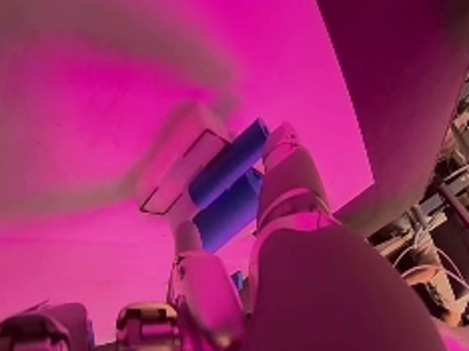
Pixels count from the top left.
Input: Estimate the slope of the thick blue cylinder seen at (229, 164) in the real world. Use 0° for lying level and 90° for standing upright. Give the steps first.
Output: Ends: right (267, 128); left (193, 201)
Axis, left to right (right, down, forward): [0.73, -0.56, -0.39]
Up: [0.40, 0.78, -0.49]
Result: 2 degrees
